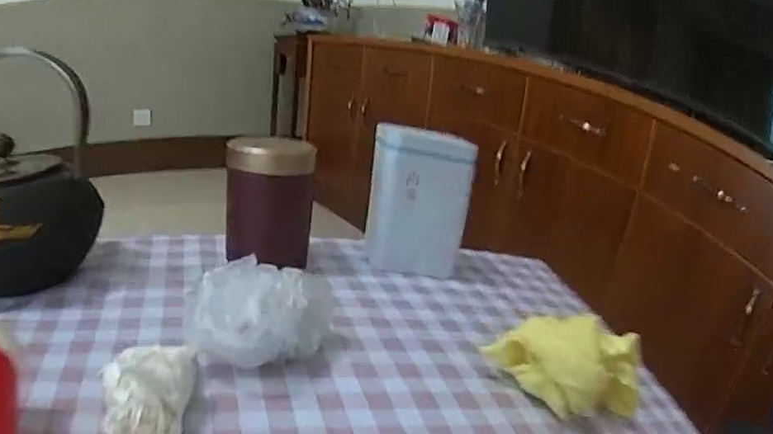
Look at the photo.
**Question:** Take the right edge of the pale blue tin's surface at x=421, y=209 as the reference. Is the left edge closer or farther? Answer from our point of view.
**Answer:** Closer

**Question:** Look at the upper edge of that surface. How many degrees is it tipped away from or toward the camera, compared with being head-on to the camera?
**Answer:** Toward by 16°

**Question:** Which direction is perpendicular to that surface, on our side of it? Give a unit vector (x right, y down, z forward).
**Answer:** (0.20, 0.28, -0.94)

